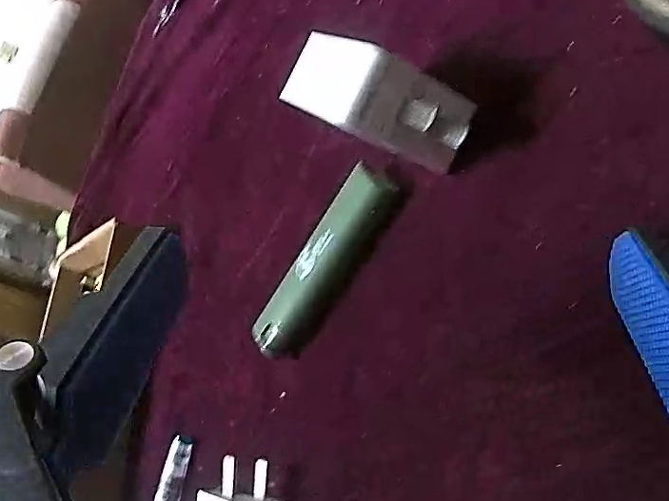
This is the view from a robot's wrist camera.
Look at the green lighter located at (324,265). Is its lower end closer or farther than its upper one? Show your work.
Ends: lower (264,354); upper (382,175)
Axis, upper to lower (right, down, forward): x=-0.51, y=0.78, z=0.35
Result: Farther
